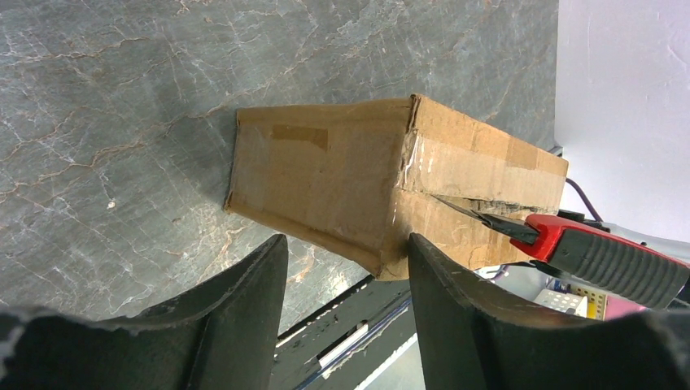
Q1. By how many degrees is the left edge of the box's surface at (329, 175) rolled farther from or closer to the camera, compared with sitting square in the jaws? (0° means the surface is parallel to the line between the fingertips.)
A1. 49° farther from the camera

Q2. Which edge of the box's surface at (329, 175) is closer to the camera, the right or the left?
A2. the right edge

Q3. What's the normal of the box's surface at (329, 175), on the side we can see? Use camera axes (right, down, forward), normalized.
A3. (-0.77, -0.06, -0.64)

